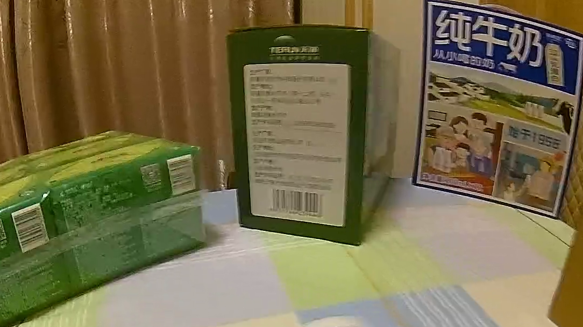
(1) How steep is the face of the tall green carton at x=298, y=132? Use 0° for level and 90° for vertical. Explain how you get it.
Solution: Normal (right, down, forward): [-0.33, 0.23, -0.92]
Up: [0.01, -0.97, -0.25]
Result: 90 deg
